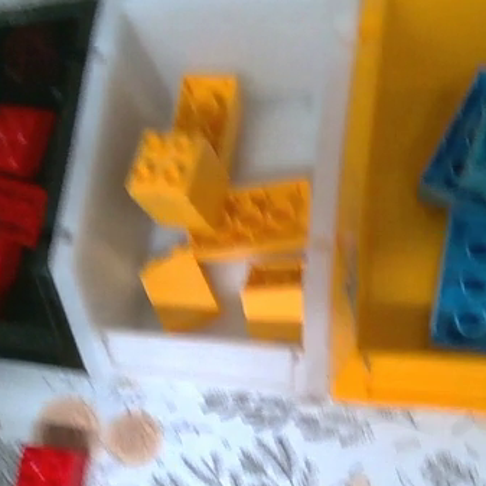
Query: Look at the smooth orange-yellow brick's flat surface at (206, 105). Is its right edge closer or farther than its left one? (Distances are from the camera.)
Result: Closer.
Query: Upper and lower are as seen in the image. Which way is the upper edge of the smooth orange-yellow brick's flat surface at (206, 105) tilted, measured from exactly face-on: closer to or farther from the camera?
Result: Farther.
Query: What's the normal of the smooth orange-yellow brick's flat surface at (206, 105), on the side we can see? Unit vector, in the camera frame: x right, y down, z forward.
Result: x=-0.14, y=-0.25, z=-0.96
